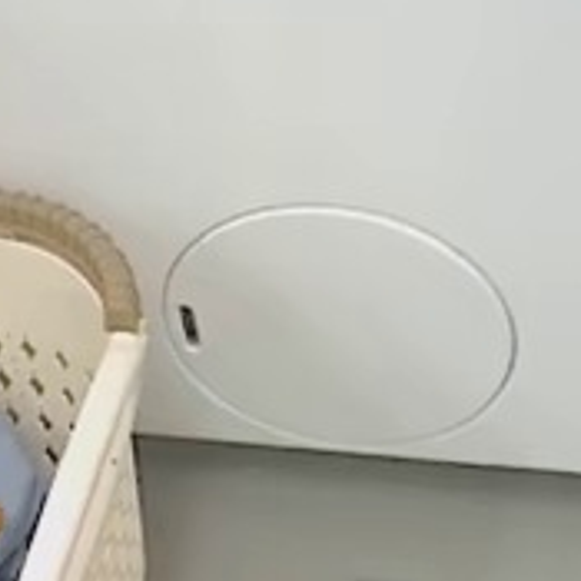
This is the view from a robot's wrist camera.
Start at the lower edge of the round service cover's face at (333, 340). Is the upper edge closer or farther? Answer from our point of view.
Closer
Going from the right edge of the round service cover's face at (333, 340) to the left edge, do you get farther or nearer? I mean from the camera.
Farther
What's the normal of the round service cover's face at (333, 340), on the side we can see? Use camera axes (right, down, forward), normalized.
x=-0.21, y=0.69, z=-0.69
